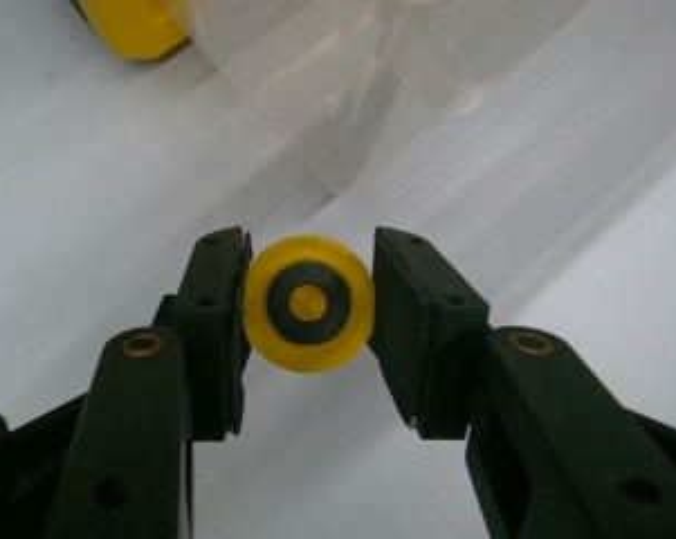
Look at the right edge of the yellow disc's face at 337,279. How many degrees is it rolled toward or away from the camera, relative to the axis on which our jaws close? toward the camera by 5°
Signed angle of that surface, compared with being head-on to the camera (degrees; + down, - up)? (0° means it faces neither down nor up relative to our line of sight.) 1
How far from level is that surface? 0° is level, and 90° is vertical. 15°
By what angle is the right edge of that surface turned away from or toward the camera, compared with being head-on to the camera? away from the camera by 2°
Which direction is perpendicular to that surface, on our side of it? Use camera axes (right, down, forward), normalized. (0.03, 0.01, -1.00)
